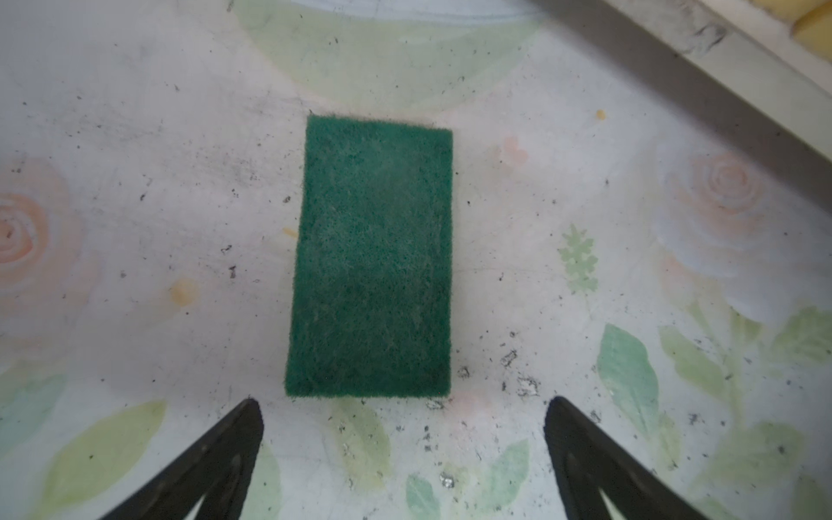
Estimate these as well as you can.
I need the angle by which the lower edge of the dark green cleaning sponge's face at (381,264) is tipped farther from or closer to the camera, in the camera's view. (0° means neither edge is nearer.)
Closer to the camera by 6 degrees
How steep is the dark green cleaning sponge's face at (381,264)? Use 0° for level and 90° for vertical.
1 degree
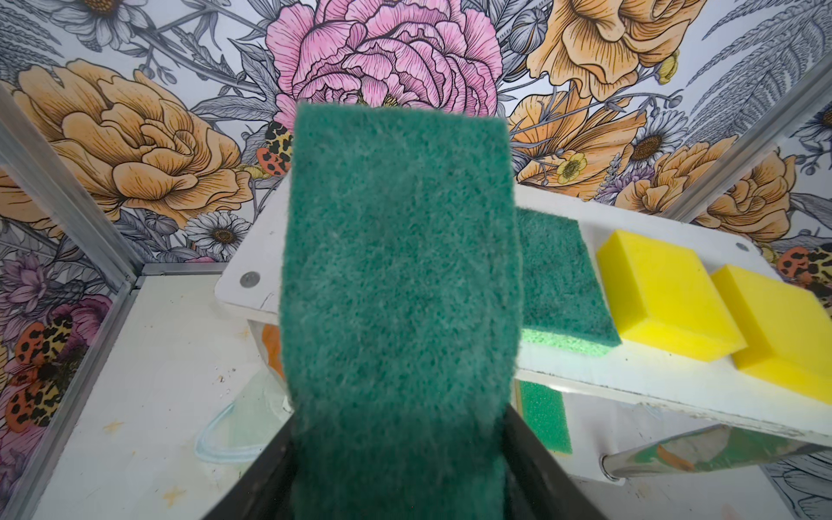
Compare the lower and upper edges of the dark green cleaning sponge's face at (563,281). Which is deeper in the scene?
The upper edge
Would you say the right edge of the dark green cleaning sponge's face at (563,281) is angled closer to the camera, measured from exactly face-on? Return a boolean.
False
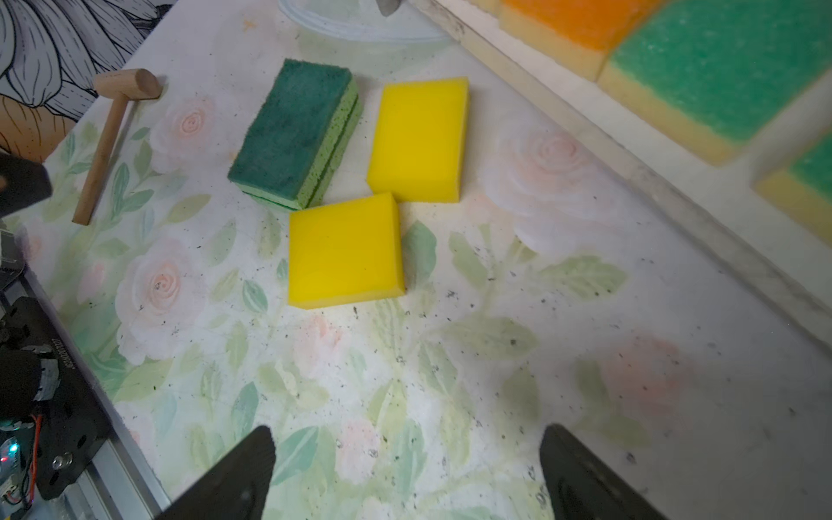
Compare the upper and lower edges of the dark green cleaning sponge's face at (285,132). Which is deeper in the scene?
The upper edge
